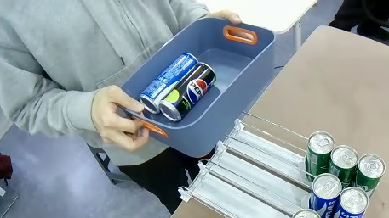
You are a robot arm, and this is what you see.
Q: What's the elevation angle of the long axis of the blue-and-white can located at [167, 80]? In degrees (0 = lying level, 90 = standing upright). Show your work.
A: Ends: left [142, 105]; right [193, 55]
Axis, right to left (right, down, forward): x=-0.62, y=0.69, z=-0.39
Up: x=-0.27, y=-0.65, z=-0.71
Result: 1°
